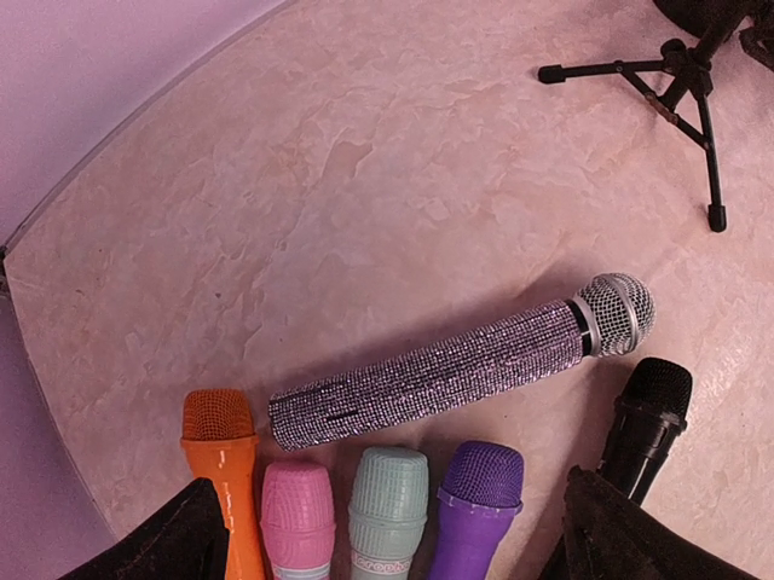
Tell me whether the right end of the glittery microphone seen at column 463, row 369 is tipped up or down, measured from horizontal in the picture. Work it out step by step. Ends: right column 651, row 299; left column 271, row 425
Result: up
